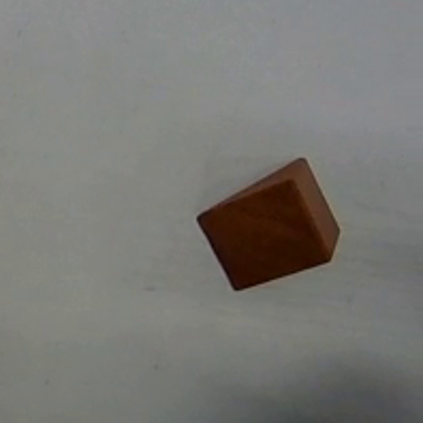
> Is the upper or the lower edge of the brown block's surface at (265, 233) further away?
Lower.
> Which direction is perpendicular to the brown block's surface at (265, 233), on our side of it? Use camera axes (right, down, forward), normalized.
(-0.17, 0.28, -0.95)
